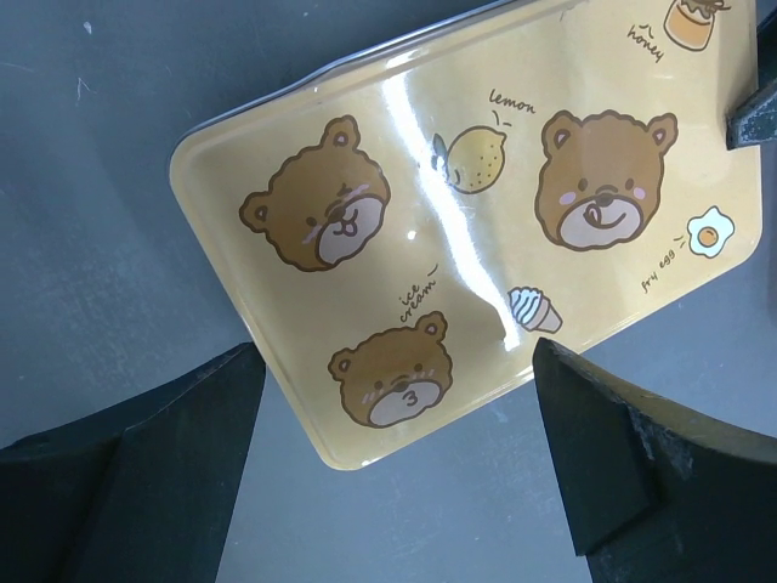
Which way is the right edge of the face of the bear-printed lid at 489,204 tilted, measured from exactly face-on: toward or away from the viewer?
away

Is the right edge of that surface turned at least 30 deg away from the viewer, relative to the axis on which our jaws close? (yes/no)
no

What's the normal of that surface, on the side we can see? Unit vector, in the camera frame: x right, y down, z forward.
(0.28, 0.28, -0.92)

